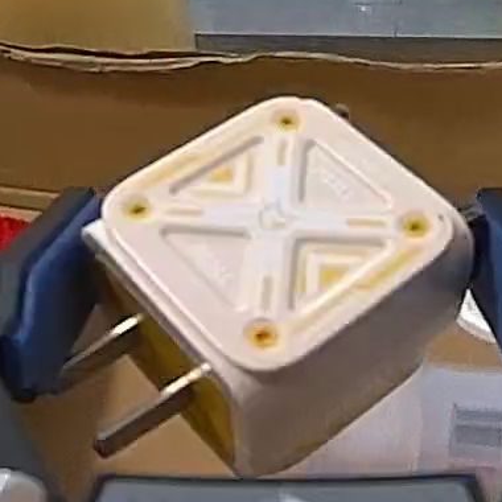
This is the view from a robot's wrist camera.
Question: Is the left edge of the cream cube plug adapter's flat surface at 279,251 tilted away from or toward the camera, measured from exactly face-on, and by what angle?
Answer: 0°

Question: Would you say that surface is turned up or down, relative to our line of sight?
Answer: Up

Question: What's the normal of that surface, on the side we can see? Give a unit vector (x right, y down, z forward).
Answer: x=-0.02, y=-0.62, z=-0.78

